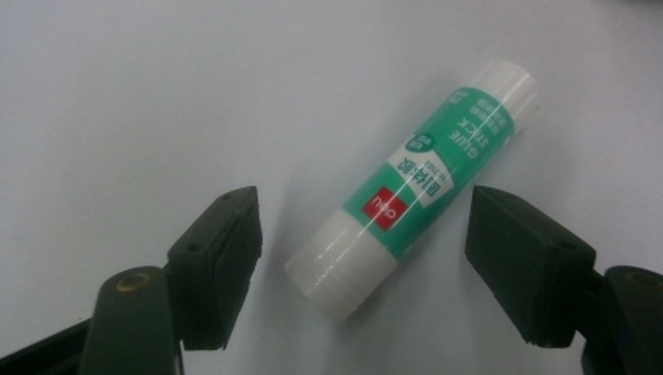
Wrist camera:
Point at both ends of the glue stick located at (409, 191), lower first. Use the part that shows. (309, 299) and (521, 68)
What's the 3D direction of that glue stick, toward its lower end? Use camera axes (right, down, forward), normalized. [-0.68, 0.73, -0.05]
